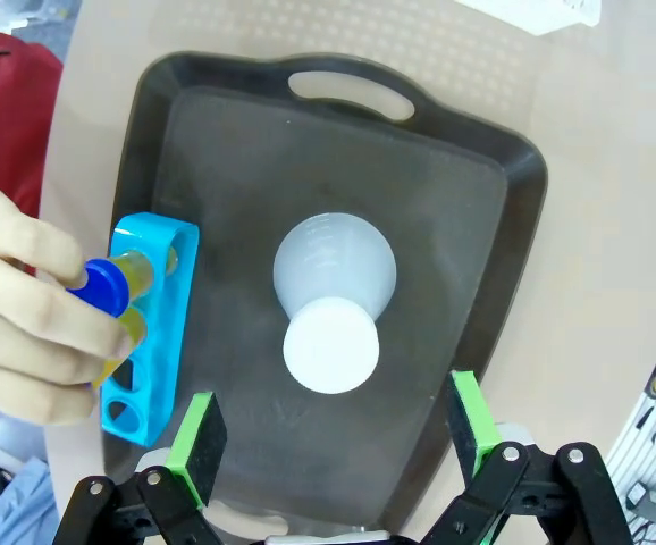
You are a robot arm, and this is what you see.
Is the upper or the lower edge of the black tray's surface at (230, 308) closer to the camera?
Upper.
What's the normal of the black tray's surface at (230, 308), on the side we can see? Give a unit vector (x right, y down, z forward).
[-0.02, 0.24, -0.97]
